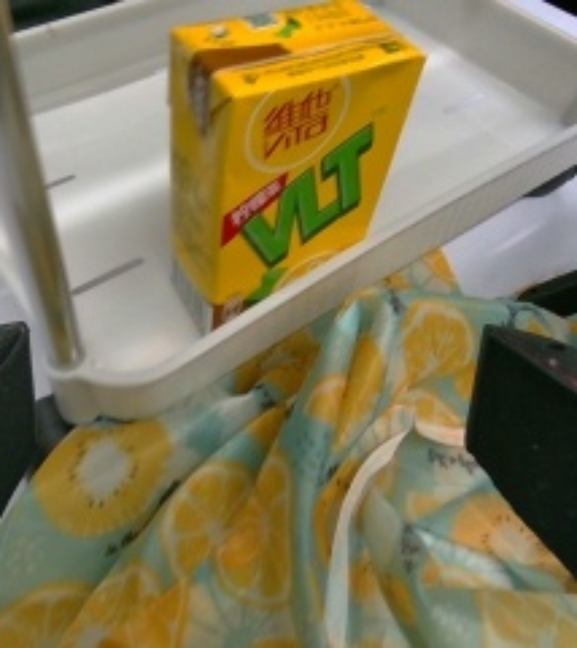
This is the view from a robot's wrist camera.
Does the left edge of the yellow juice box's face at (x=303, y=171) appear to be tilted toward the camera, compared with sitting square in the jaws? yes
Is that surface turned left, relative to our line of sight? no
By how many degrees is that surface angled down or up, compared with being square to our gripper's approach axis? 34 degrees down
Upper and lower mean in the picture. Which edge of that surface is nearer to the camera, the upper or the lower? upper
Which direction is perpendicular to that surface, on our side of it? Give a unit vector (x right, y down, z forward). [0.51, 0.71, -0.49]
